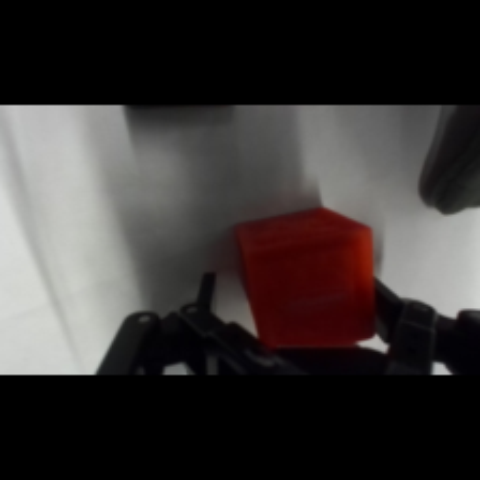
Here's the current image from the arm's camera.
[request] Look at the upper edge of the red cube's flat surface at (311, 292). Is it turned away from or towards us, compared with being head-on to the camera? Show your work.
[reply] Normal (right, down, forward): [0.06, 0.26, -0.96]
Result: towards us
